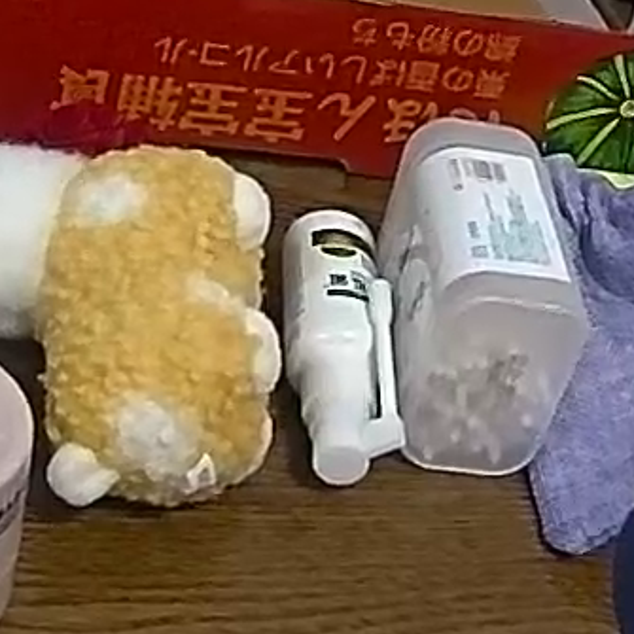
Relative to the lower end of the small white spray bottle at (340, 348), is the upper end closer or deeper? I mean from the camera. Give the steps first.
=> Ends: upper (322, 210); lower (357, 485)
Axis, lower to upper (right, down, forward): [-0.08, -0.71, 0.70]
Result: Deeper.
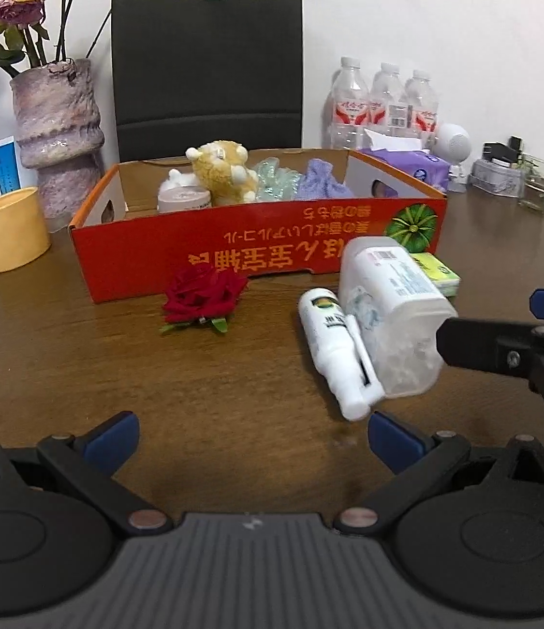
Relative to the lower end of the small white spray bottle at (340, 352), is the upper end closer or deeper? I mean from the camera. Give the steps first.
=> Ends: upper (312, 289); lower (366, 416)
Axis, lower to upper (right, down, forward): [-0.20, -0.66, 0.72]
Result: Deeper.
